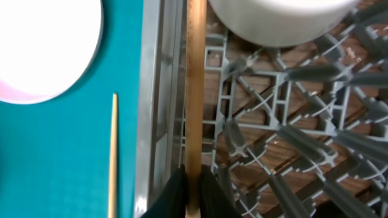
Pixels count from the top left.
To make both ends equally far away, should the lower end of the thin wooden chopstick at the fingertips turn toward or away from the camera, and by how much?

turn it toward the camera by 12 degrees

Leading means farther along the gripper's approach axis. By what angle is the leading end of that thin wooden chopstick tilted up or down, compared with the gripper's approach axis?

up by 74 degrees

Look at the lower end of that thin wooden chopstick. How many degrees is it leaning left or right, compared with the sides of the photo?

left by 1 degree

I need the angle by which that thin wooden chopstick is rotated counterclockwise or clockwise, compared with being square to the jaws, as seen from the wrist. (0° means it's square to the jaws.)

clockwise by 1 degree

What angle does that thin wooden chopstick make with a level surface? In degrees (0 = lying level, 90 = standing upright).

0 degrees

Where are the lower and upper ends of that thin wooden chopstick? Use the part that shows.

(192, 216) and (196, 0)

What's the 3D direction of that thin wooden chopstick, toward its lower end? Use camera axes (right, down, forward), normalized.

(-0.02, 0.99, 0.16)

